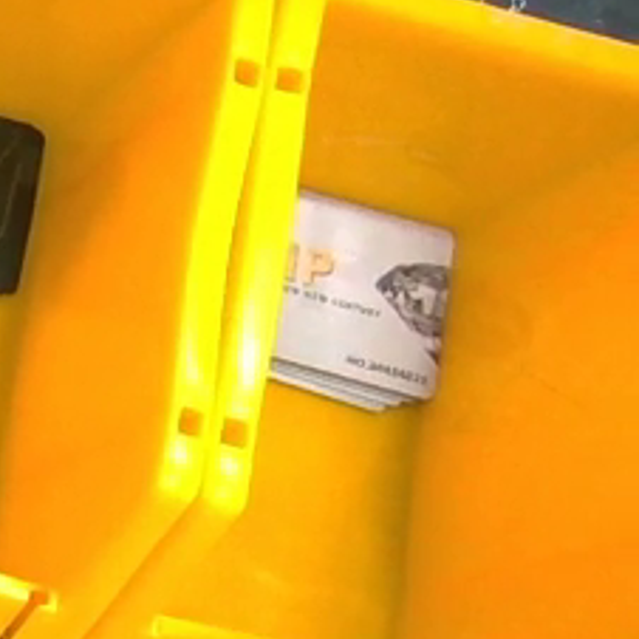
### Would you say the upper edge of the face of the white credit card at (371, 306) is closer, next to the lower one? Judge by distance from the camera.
no

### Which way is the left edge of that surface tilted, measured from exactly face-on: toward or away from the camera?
toward

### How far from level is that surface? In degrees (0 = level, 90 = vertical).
0 deg

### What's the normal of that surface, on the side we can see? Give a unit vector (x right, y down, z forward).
[0.60, -0.30, -0.74]

